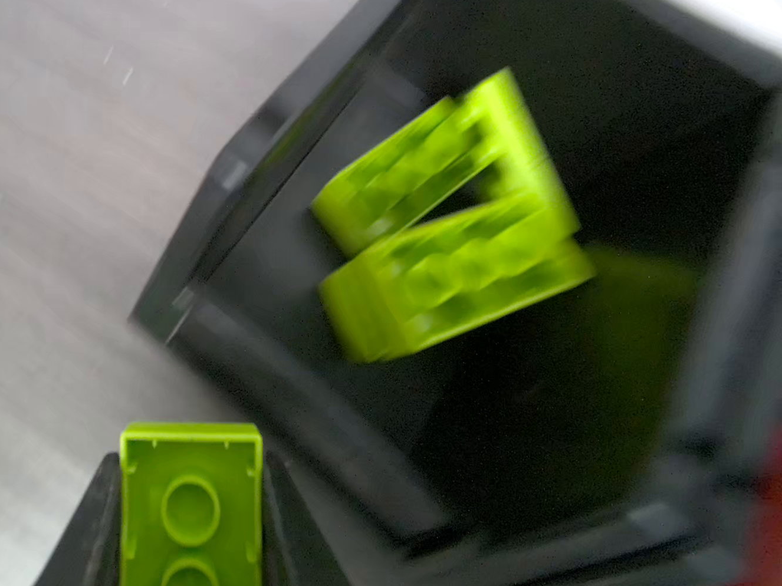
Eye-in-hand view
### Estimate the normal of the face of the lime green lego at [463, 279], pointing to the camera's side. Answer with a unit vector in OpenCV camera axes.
[0.48, -0.20, -0.86]

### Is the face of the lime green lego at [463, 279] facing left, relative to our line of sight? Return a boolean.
false

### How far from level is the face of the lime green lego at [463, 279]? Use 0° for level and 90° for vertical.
1°

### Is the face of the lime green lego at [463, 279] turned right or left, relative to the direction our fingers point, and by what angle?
3° right

